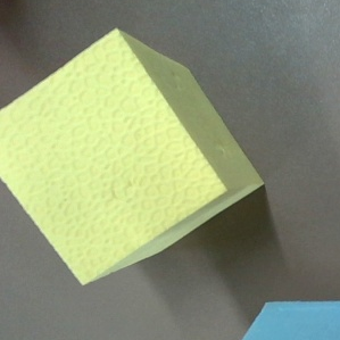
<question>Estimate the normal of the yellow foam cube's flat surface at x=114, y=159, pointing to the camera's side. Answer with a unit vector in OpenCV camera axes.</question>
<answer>x=-0.36, y=0.01, z=-0.93</answer>
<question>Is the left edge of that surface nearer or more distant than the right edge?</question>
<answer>more distant</answer>
